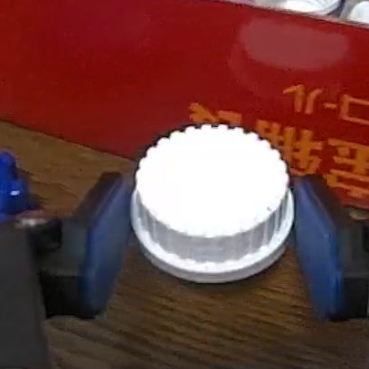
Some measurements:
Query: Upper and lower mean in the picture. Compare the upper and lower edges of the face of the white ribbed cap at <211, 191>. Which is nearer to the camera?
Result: Lower.
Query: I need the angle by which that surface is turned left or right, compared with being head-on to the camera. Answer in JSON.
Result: {"direction": "none", "degrees": 0}
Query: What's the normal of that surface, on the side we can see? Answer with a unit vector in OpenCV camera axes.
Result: x=-0.03, y=-0.70, z=-0.72
